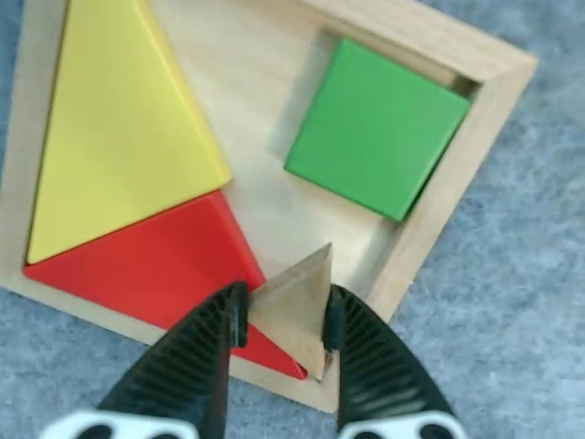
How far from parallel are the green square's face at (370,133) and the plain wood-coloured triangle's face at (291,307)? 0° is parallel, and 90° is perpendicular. 7 degrees
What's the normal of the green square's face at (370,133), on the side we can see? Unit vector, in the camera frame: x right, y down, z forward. x=-0.11, y=0.32, z=-0.94
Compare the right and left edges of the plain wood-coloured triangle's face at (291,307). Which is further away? The left edge
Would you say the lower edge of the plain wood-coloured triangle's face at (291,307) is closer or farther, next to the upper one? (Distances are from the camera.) Farther
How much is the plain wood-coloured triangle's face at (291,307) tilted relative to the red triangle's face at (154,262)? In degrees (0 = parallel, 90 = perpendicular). 6 degrees
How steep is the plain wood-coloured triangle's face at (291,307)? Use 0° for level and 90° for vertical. 6 degrees
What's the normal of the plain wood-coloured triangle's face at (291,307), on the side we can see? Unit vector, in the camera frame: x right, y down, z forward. x=-0.17, y=0.42, z=-0.89
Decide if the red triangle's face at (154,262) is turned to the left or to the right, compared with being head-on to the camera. To the left
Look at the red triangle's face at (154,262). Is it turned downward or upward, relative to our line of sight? Downward
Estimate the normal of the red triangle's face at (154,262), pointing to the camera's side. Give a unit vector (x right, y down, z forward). x=-0.11, y=0.34, z=-0.93
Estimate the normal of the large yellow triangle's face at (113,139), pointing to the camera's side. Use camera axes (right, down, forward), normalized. x=-0.12, y=0.33, z=-0.94
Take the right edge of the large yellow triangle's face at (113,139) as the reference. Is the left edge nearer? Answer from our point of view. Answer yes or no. No
